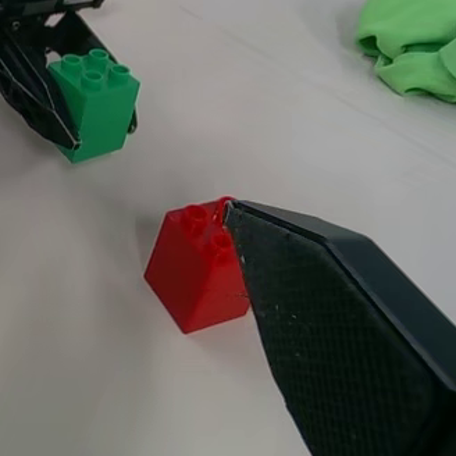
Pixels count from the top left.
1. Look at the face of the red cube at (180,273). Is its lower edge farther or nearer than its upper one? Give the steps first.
Normal (right, down, forward): x=-0.76, y=0.19, z=-0.62
Result: Farther.
